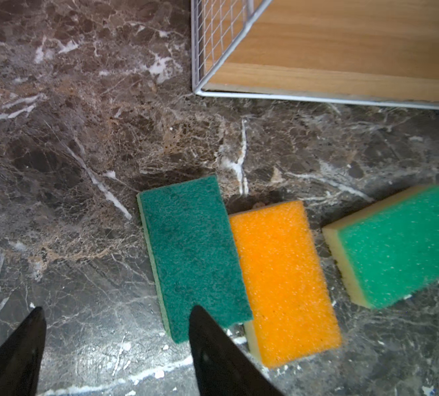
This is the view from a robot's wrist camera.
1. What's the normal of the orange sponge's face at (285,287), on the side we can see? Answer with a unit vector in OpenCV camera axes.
x=0.48, y=-0.10, z=-0.87
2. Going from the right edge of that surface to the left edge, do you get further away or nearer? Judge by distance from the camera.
Nearer.
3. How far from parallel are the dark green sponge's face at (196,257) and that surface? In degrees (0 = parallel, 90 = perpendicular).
1 degree.
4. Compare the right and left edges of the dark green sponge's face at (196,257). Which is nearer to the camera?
Left.
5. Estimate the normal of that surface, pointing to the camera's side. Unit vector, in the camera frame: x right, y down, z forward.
x=0.49, y=-0.11, z=-0.86
